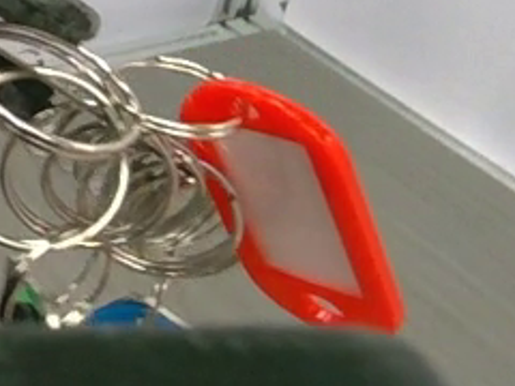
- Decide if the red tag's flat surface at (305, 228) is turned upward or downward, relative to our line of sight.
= down
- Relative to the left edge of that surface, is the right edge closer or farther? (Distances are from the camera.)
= closer
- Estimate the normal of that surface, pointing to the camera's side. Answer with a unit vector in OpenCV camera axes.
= (-0.44, 0.73, -0.51)
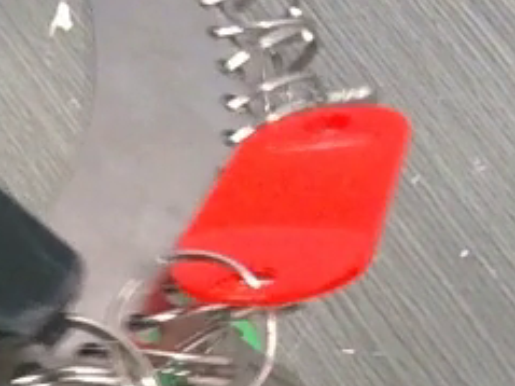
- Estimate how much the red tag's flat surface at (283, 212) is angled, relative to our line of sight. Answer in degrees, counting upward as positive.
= 52
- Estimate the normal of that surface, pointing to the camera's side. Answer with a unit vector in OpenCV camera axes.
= (-0.12, -0.79, -0.60)
